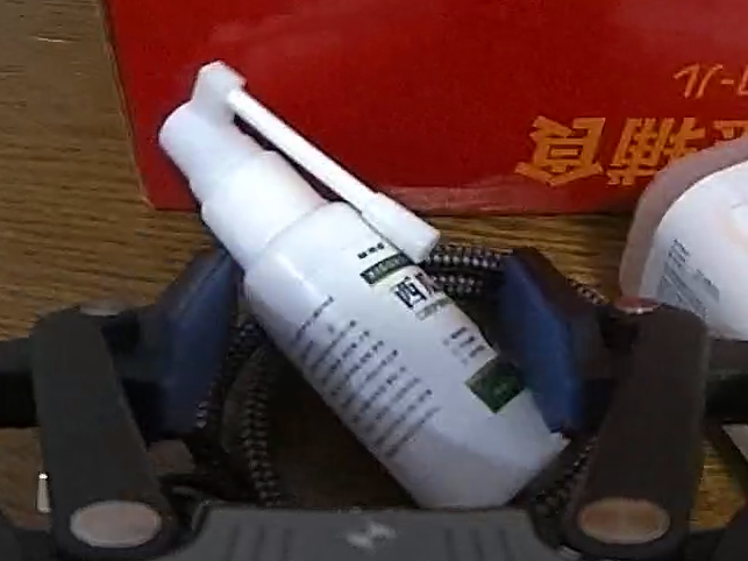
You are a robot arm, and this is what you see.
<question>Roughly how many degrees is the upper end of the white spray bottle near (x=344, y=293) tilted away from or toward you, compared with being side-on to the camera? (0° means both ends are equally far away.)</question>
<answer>away by 24°</answer>
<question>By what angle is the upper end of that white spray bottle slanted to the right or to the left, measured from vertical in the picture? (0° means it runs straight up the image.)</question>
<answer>left by 39°</answer>
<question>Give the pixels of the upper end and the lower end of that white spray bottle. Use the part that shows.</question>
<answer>(x=183, y=83) and (x=512, y=496)</answer>
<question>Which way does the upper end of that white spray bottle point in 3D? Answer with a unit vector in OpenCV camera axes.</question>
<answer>(-0.59, -0.72, 0.36)</answer>
